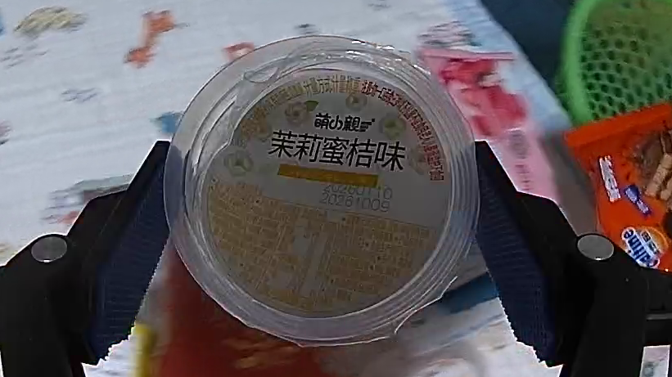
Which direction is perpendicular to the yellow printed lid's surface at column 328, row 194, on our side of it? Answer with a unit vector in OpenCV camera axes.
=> x=-0.12, y=-0.14, z=-0.98
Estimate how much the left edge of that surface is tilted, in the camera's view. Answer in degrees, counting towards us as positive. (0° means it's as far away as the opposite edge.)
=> -8
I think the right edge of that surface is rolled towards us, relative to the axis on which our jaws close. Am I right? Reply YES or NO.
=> YES
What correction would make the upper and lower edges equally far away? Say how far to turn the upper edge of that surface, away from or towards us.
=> turn it towards us by 8 degrees
